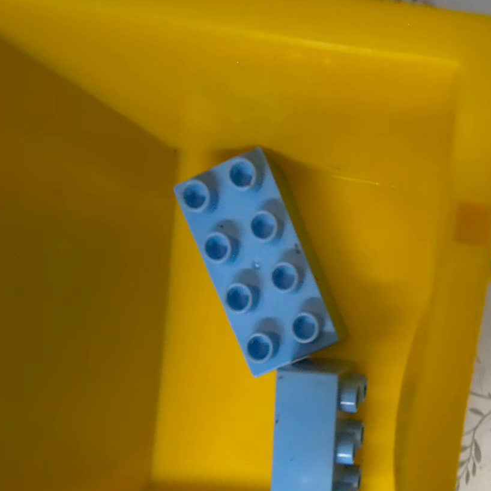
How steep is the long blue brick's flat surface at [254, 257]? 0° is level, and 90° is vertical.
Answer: 2°.
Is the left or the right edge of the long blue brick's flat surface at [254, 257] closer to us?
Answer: The right edge.
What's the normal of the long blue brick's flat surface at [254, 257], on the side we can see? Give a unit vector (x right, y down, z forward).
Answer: (-0.40, -0.10, -0.91)
